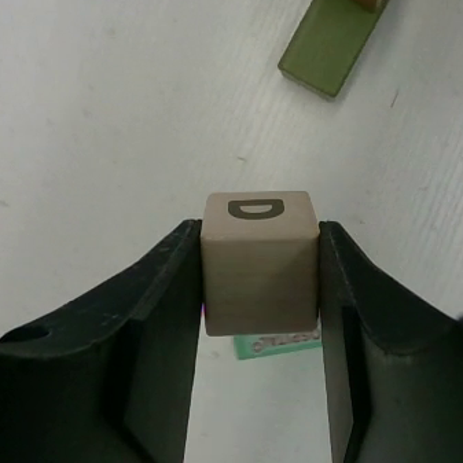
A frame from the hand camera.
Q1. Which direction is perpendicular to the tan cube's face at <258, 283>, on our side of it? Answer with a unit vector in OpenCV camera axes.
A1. (-0.07, 0.43, -0.90)

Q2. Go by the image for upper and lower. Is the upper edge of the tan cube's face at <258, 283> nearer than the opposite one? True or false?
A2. true

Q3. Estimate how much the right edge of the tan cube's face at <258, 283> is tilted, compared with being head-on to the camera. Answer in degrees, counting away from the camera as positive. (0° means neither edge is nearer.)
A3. -1

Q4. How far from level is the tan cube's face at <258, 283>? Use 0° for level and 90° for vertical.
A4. 19 deg

